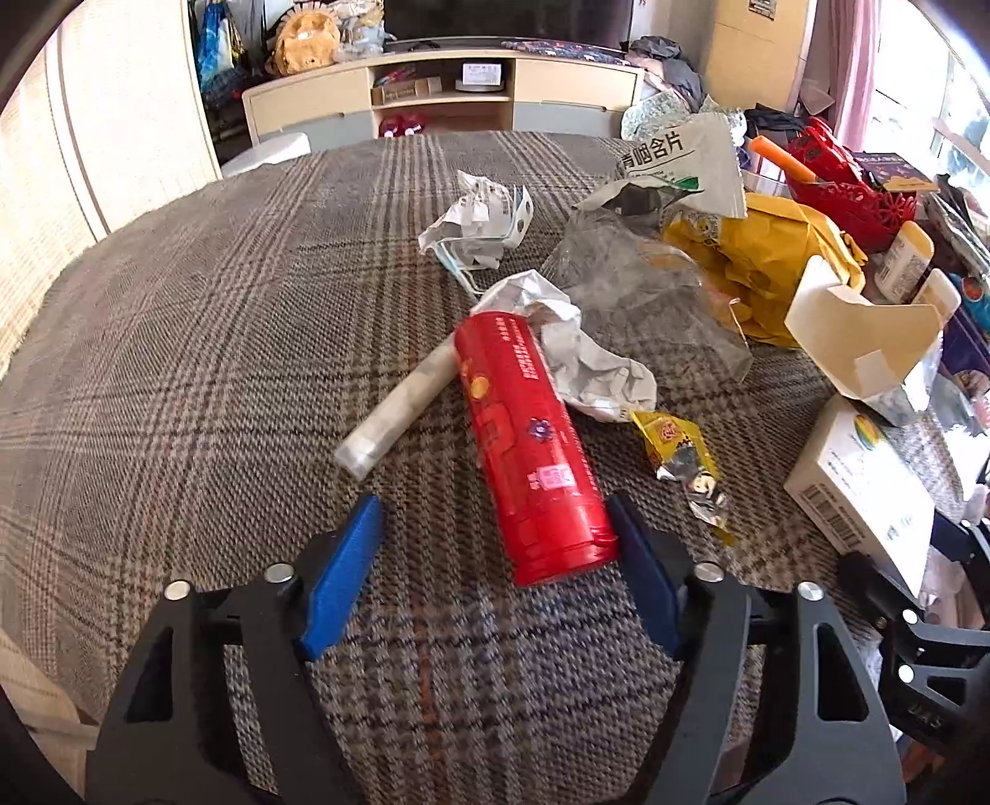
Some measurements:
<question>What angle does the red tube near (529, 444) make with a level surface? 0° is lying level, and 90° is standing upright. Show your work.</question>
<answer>Ends: upper (481, 312); lower (575, 575)
Axis, lower to upper (right, down, forward): x=-0.27, y=-0.82, z=0.50
Up: x=0.03, y=-0.57, z=-0.82
Result: 3 degrees</answer>
